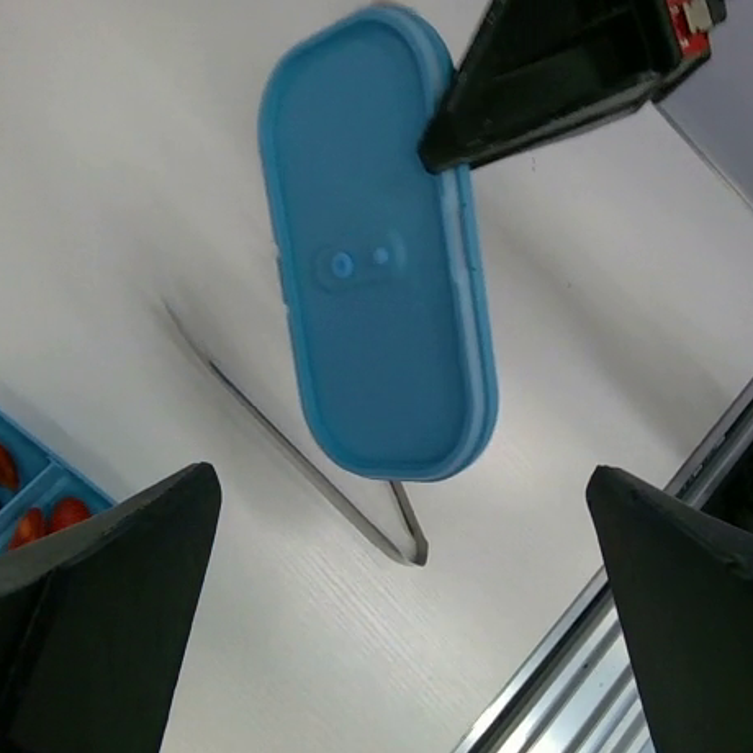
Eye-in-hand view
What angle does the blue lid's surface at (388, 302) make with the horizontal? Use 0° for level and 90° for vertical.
58°

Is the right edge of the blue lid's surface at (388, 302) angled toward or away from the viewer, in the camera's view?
toward

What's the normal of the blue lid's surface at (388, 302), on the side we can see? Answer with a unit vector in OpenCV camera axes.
(-0.63, 0.16, -0.76)

